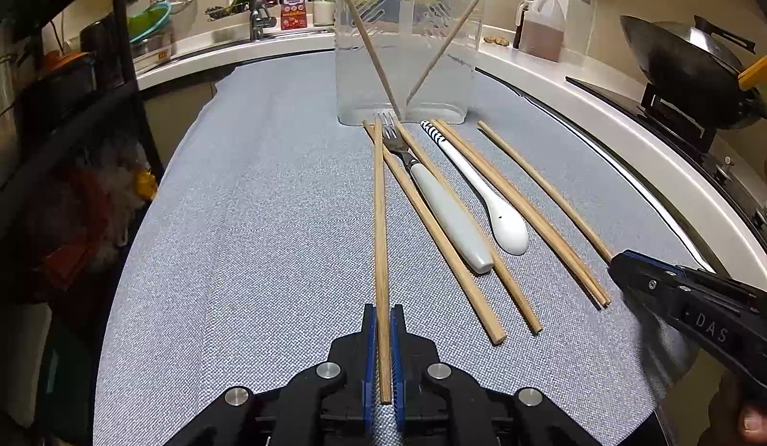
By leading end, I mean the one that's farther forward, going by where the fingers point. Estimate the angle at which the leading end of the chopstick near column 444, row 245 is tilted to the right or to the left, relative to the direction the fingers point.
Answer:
left by 19 degrees
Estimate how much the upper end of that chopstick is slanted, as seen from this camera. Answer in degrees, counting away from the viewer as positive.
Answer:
42
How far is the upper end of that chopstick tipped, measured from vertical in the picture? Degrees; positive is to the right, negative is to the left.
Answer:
-31
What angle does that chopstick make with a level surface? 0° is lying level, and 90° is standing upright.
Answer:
0 degrees
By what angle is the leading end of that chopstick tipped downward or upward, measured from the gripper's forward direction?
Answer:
up by 30 degrees
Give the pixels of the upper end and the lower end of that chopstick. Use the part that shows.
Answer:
column 383, row 149 and column 500, row 343
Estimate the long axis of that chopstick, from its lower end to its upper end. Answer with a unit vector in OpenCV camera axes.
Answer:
[-0.30, -0.64, 0.71]
